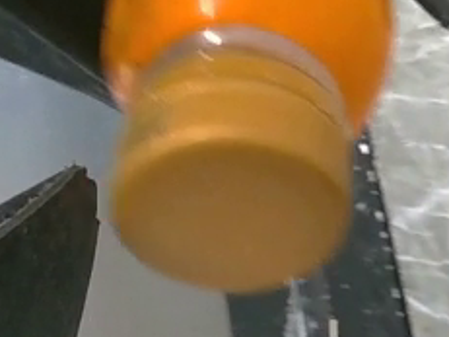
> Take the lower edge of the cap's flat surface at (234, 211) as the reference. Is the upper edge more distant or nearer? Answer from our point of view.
nearer
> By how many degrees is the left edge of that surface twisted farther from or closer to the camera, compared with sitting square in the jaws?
5° closer
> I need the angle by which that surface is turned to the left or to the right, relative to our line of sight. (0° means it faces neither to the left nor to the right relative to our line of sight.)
0°
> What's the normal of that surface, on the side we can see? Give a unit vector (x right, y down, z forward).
(-0.01, 0.63, -0.78)
